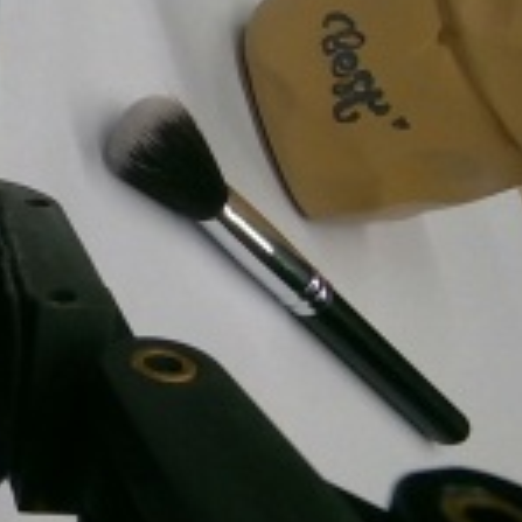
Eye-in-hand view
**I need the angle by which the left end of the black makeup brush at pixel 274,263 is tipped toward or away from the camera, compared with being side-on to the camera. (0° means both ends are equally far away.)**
toward by 44°

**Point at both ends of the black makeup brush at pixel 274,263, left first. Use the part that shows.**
121,116 and 457,440

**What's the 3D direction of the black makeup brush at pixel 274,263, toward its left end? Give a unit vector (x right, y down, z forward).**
(-0.53, -0.56, -0.64)

